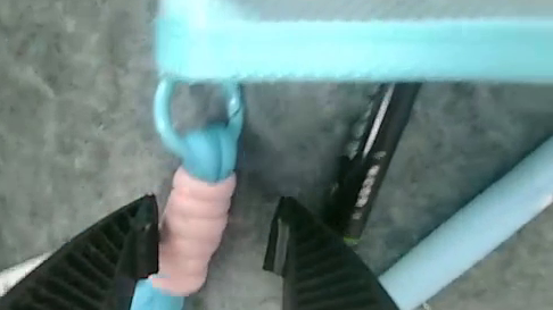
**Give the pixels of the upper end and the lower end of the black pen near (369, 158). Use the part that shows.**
(403, 77) and (336, 237)

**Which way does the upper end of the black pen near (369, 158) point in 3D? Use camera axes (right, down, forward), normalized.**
(0.35, -0.92, -0.19)

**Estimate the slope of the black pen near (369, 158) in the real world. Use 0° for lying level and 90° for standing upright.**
6 degrees

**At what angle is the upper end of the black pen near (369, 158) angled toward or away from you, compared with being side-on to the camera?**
toward by 8 degrees

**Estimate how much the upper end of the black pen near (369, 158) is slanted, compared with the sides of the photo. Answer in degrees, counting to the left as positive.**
-23

